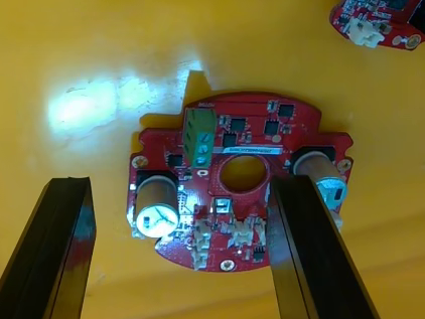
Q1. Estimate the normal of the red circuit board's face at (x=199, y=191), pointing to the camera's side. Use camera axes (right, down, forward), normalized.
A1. (0.12, 0.67, -0.74)

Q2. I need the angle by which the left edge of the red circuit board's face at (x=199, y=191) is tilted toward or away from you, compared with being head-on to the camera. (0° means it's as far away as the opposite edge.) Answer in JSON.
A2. {"direction": "toward", "degrees": 8}

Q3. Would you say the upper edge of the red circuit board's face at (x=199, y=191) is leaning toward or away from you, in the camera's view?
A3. Toward.

